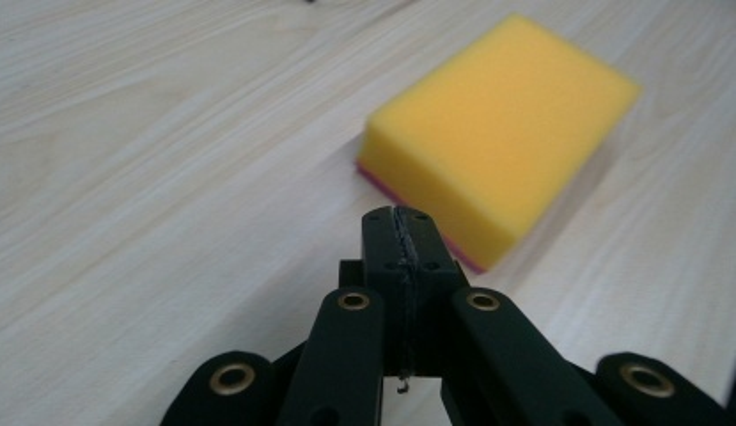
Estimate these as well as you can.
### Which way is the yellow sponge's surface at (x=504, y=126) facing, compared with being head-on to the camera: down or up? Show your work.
Normal (right, down, forward): (0.11, -0.47, -0.88)
Result: up

